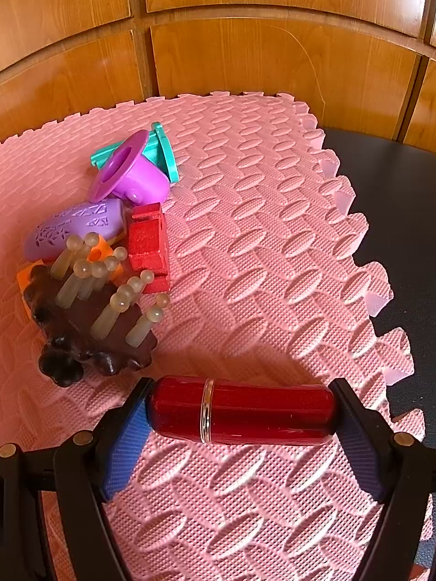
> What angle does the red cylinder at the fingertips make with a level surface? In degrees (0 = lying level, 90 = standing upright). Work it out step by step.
Ends: right (335, 420); left (147, 401)
Axis, left to right (right, down, forward): (0.99, 0.09, -0.13)
Up: (-0.05, -0.53, -0.84)
Result: 1 degree
